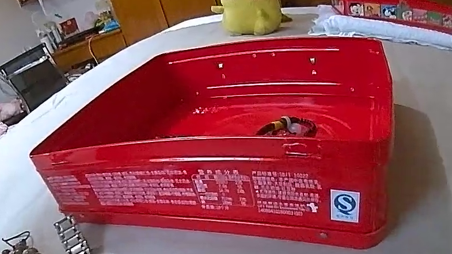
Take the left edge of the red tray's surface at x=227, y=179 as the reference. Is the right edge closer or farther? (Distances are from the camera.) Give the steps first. Normal (right, down, forward): x=-0.34, y=0.44, z=-0.83
Result: closer
